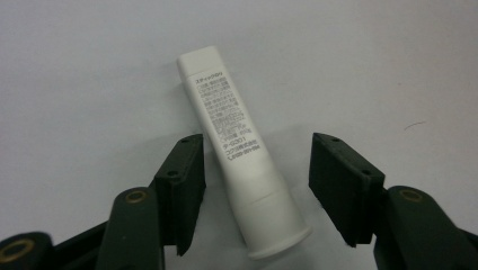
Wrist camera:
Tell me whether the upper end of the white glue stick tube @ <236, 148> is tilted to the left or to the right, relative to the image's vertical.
to the left

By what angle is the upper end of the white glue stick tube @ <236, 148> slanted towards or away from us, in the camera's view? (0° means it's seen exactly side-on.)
16° away from us

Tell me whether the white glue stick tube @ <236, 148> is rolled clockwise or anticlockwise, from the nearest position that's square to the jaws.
anticlockwise

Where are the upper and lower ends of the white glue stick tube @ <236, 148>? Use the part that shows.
<194, 50> and <280, 251>

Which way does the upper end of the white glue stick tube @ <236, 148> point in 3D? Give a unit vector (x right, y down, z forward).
(-0.39, -0.88, 0.28)

